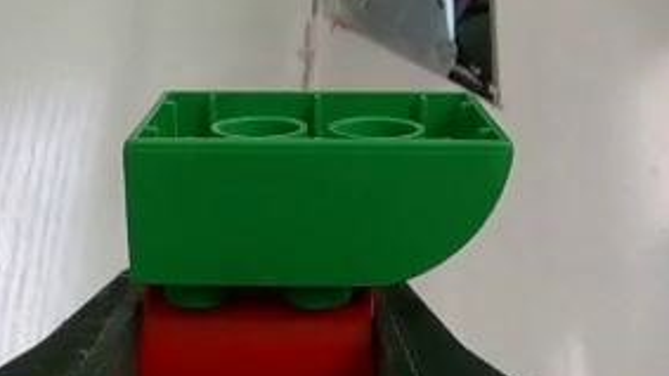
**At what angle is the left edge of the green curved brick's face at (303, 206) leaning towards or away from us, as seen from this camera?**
1 degree towards us

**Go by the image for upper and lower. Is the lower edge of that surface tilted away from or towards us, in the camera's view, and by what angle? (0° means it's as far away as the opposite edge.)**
21 degrees away from us

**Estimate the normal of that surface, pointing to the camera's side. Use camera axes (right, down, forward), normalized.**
(0.04, 0.34, -0.94)

